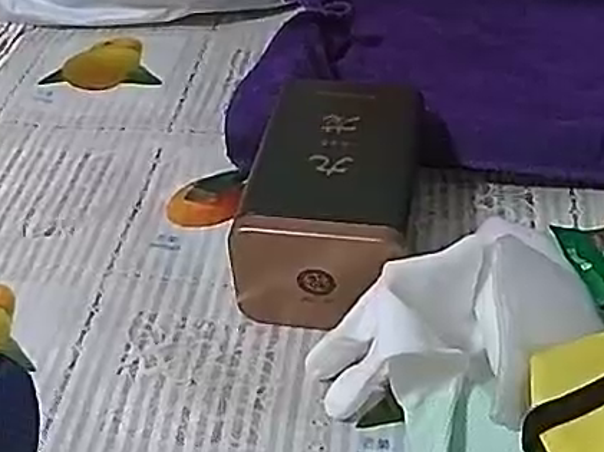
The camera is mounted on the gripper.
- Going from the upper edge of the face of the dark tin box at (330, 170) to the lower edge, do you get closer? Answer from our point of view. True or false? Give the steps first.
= Normal (right, down, forward): (-0.06, -0.72, -0.69)
Result: True
